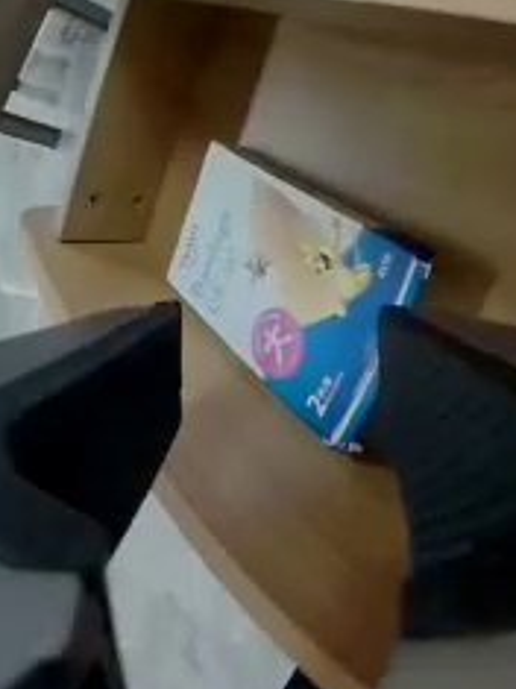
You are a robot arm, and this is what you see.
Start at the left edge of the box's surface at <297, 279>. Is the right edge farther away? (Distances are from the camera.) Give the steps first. Normal (right, down, forward): x=-0.69, y=0.12, z=-0.72
Result: no
